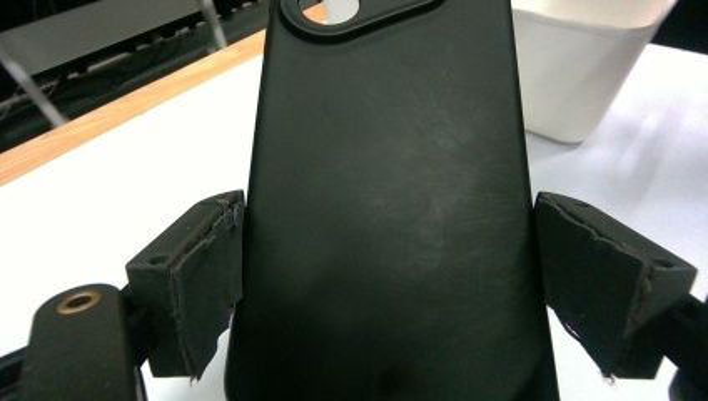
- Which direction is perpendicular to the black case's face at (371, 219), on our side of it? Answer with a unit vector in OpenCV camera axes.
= x=0.02, y=-0.24, z=-0.97
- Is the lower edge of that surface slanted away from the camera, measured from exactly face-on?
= no
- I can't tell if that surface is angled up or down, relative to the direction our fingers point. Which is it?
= up
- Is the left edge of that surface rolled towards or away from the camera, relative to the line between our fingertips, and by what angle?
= towards the camera by 1°
